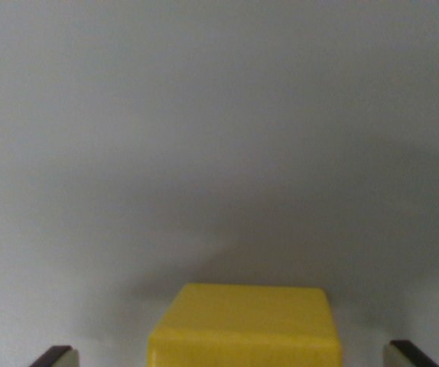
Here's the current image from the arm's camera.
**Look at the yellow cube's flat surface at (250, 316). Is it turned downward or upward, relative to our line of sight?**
upward

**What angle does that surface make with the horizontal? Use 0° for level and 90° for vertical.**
89°

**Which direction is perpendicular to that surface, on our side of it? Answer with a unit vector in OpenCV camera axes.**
x=0.02, y=-1.00, z=-0.08

